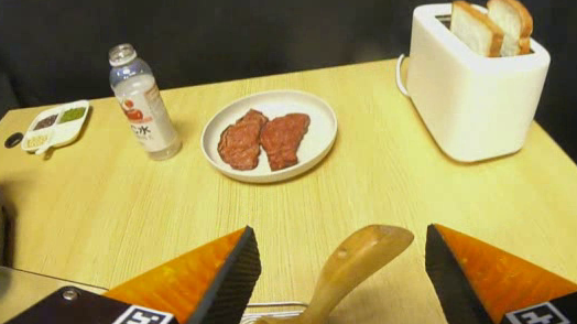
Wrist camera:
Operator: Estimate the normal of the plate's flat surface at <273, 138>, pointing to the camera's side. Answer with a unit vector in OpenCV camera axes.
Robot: (-0.15, -0.66, -0.73)
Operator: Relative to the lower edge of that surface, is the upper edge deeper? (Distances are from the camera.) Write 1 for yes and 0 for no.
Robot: 1
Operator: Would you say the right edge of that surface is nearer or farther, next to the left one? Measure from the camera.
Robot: Nearer.
